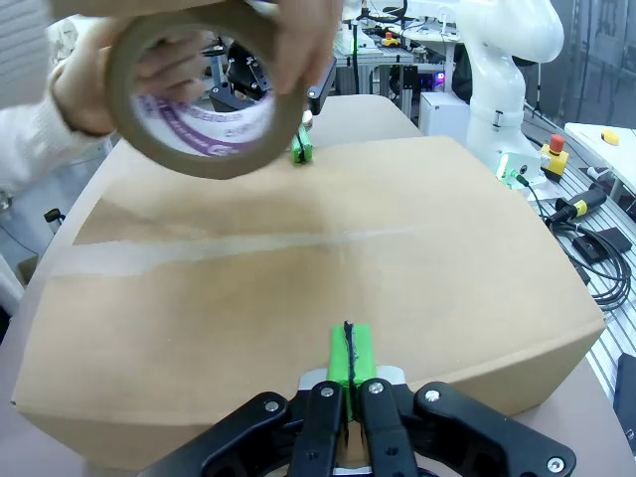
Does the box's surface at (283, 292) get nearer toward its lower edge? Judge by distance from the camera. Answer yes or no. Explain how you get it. Normal (right, down, forward): [-0.07, -0.78, -0.62]
Result: yes
